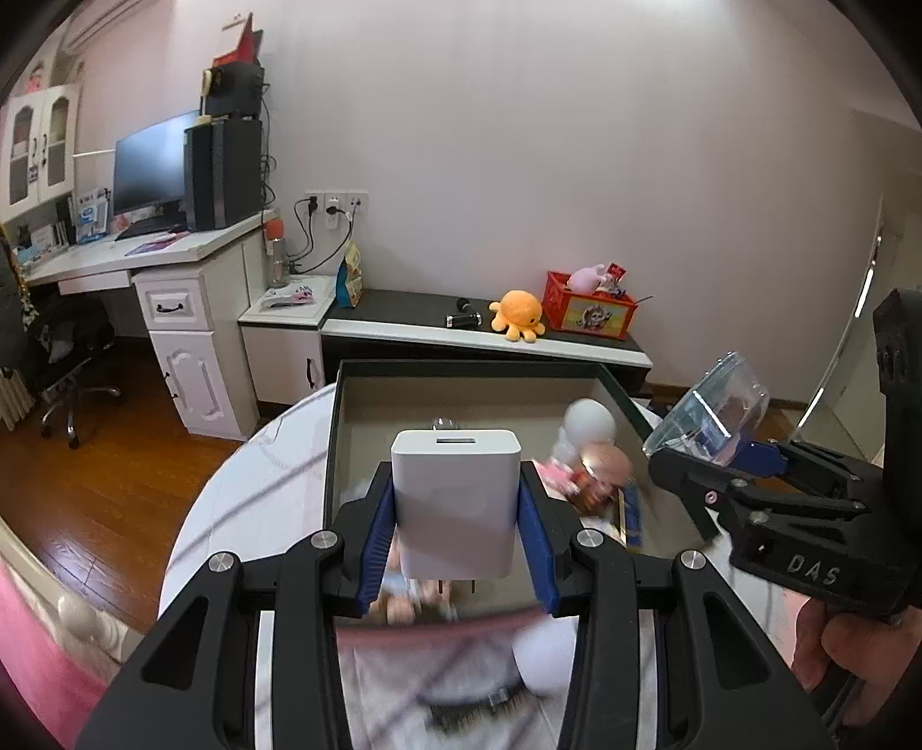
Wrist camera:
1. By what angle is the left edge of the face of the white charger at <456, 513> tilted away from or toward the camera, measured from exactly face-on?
2° away from the camera
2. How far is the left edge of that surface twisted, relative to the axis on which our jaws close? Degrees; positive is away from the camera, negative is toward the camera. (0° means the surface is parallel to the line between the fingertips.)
3
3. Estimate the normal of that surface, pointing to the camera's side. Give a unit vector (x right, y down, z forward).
(-0.02, 0.03, -1.00)
